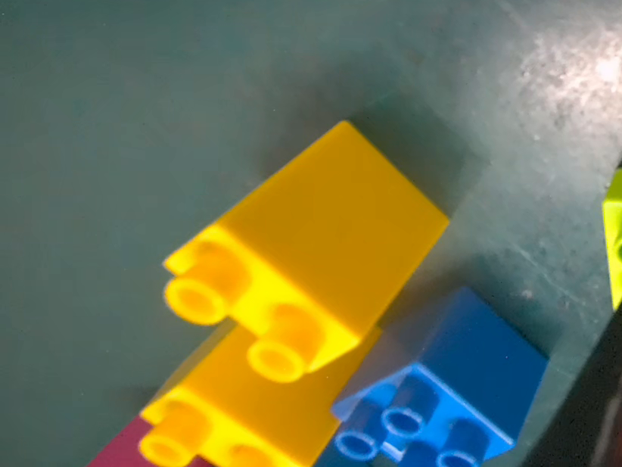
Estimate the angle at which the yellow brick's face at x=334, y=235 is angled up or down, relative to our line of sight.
20 degrees up
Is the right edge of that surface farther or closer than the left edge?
farther
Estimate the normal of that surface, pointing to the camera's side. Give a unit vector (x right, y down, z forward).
(0.37, -0.31, -0.87)
